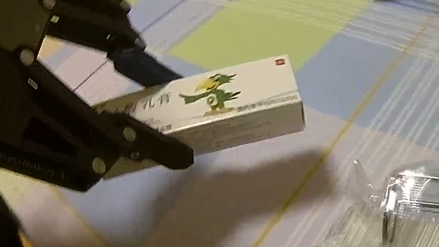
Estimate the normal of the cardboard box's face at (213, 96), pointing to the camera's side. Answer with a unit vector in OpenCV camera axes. [-0.21, -0.63, -0.75]
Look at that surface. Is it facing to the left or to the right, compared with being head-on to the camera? left
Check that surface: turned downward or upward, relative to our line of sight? up
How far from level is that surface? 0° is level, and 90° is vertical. 8°
